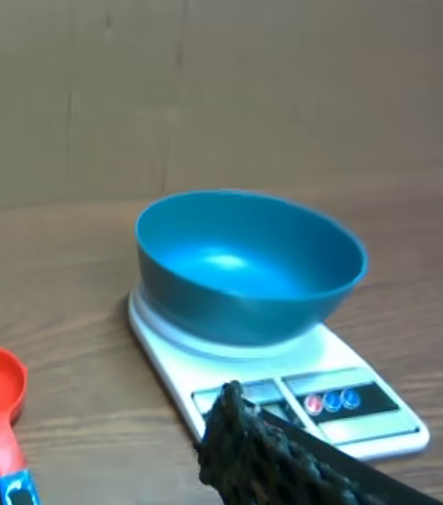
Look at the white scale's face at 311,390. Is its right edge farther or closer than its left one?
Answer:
farther
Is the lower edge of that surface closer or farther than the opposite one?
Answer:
closer
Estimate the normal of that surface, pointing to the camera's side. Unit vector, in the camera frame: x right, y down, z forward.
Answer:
x=0.24, y=-0.78, z=-0.58
